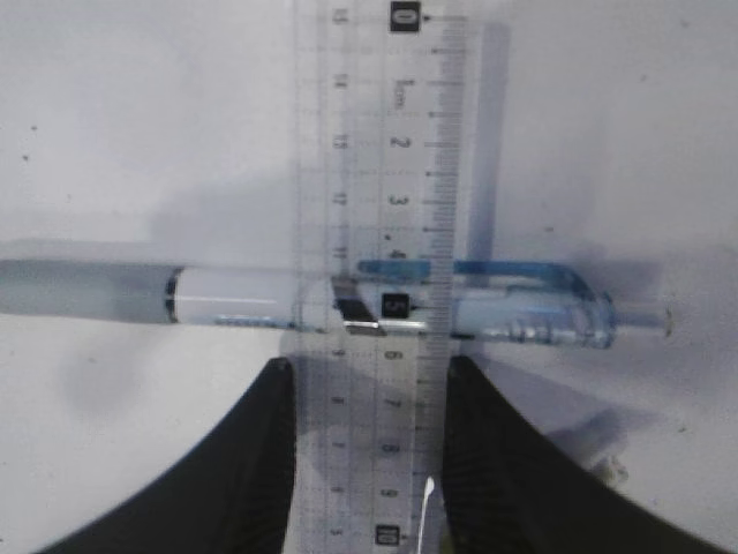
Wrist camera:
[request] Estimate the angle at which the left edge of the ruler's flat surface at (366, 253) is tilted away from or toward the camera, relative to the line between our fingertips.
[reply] Away by 12°
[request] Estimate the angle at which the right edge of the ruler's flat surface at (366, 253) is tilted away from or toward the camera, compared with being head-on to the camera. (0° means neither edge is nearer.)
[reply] Toward by 12°
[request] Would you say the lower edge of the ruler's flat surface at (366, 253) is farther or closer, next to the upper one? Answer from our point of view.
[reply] Farther
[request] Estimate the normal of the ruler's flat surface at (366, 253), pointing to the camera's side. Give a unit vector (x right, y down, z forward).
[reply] [-0.19, 0.26, -0.95]
